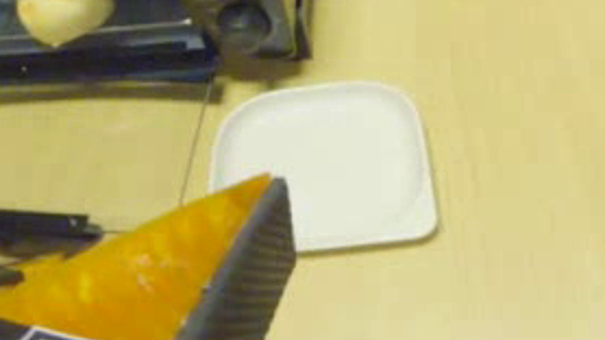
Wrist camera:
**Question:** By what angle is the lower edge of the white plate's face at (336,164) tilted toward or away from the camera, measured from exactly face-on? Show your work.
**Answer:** Normal (right, down, forward): [-0.29, -0.54, -0.79]
Result: Toward by 34°.

